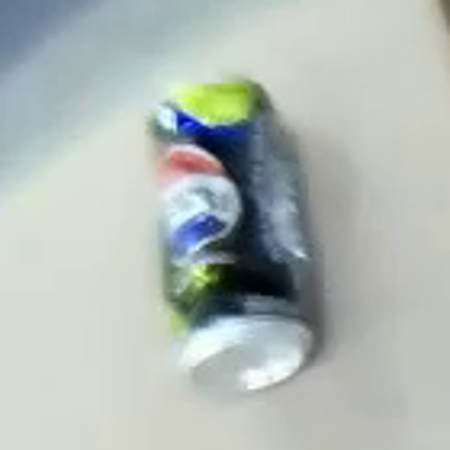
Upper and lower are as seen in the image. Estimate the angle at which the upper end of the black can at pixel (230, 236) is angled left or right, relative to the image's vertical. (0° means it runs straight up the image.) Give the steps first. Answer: Ends: upper (208, 80); lower (259, 390)
Result: 9 deg left.
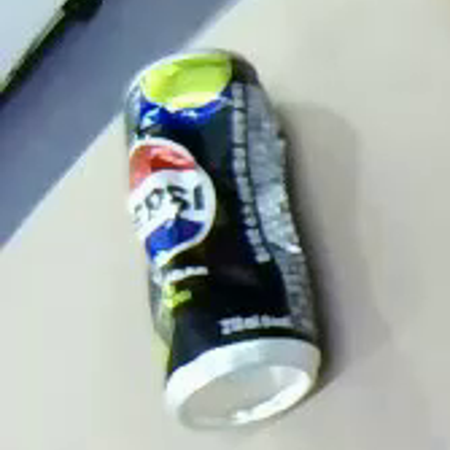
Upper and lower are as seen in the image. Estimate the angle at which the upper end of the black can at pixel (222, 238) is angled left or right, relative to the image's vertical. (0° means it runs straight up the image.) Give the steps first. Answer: Ends: upper (194, 51); lower (264, 422)
Result: 11 deg left.
